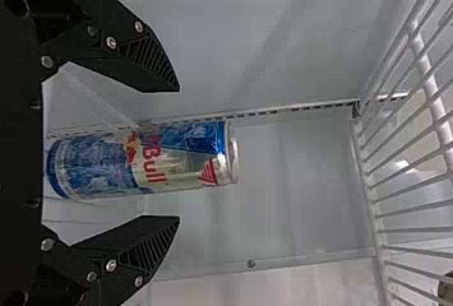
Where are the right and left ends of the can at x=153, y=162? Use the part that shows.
x=237, y=151 and x=47, y=175

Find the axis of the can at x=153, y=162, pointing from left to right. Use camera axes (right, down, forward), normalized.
x=0.98, y=-0.12, z=-0.18

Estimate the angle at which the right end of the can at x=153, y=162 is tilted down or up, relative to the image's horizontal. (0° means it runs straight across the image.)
up by 7°

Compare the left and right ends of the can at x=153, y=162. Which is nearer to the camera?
right

